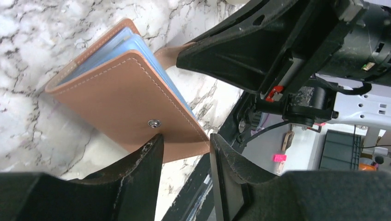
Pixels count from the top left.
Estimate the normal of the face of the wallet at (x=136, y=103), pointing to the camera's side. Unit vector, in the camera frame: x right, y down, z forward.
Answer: [0.00, 0.72, -0.70]
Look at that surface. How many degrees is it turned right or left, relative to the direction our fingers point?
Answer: 0 degrees
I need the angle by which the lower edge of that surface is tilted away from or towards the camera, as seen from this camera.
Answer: 45 degrees away from the camera
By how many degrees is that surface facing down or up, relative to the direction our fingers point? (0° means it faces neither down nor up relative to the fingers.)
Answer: 3 degrees up
